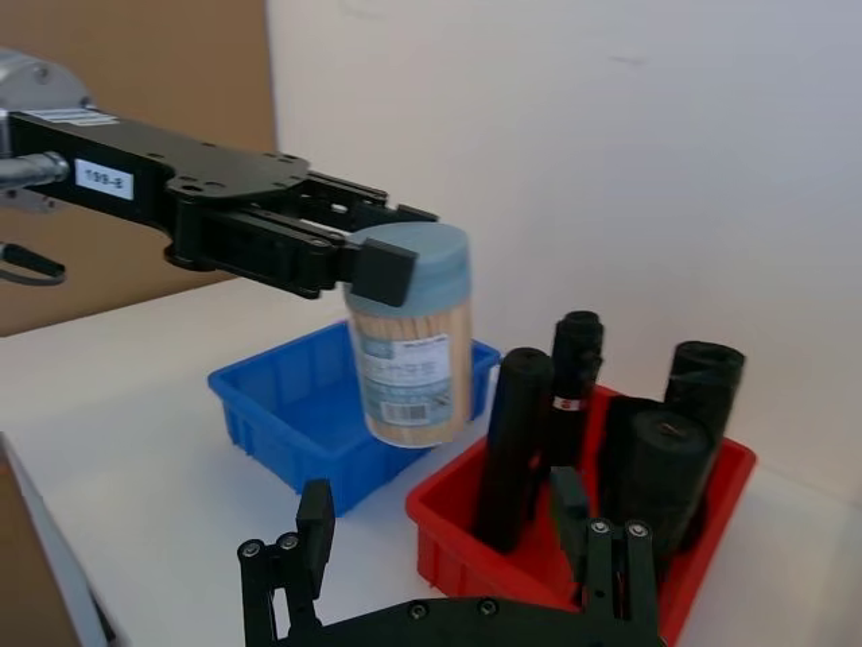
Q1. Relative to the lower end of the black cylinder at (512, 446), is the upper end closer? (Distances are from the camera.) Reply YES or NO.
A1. YES

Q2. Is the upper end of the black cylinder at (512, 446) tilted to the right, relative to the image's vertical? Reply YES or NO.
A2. YES

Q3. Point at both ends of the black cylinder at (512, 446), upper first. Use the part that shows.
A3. (529, 347) and (495, 550)

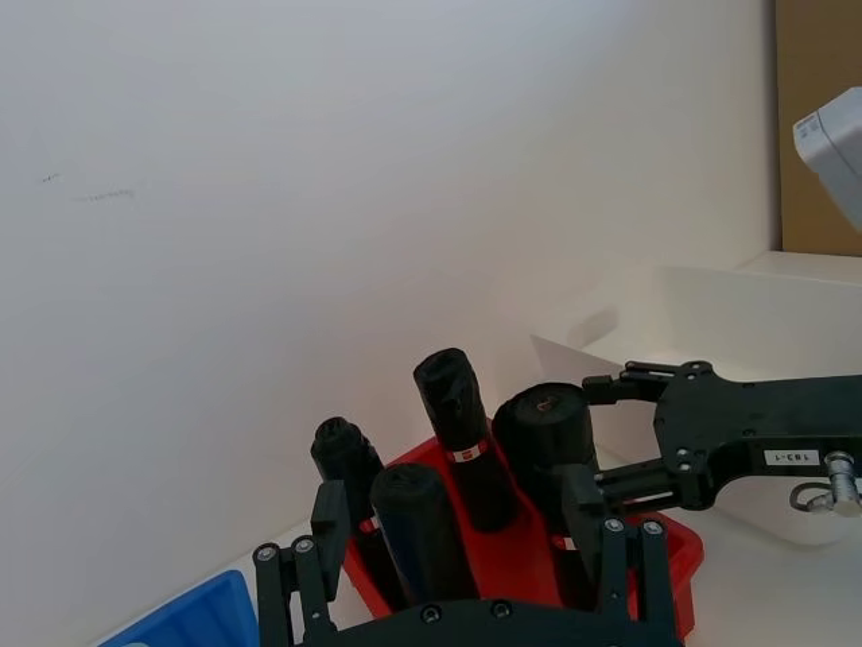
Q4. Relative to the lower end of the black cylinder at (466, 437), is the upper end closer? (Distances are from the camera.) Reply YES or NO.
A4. YES

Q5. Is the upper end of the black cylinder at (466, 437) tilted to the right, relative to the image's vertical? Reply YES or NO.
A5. NO

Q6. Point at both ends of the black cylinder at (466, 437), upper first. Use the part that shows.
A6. (436, 352) and (498, 529)

